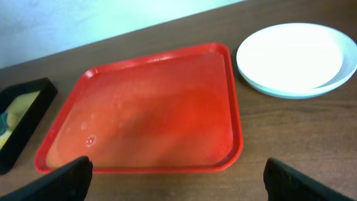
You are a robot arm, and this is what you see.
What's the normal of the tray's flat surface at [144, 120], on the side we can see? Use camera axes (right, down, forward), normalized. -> [-0.28, -0.61, -0.74]
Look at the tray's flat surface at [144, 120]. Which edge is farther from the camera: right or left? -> Left.
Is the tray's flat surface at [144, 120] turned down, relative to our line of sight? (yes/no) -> No.
